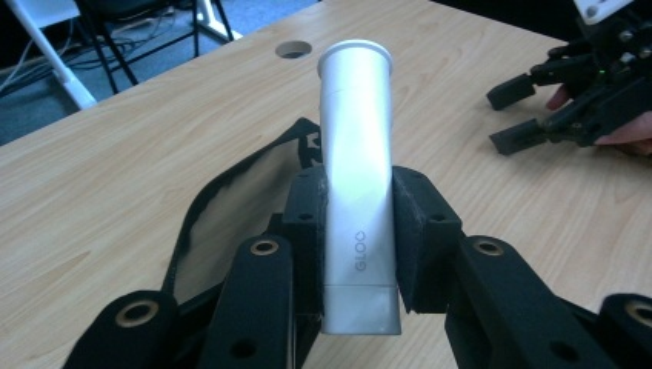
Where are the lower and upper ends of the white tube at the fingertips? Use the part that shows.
column 363, row 334 and column 351, row 40
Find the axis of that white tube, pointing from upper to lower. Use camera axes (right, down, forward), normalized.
x=0.01, y=0.94, z=-0.35
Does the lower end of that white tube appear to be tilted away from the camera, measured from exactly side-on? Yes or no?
no
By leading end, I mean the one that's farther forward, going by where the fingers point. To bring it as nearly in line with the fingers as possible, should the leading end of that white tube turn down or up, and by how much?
turn it 52 degrees down
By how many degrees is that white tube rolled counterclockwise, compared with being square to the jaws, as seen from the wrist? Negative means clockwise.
0
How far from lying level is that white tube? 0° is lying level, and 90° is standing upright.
19 degrees
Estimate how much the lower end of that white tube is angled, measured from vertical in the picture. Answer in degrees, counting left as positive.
-2
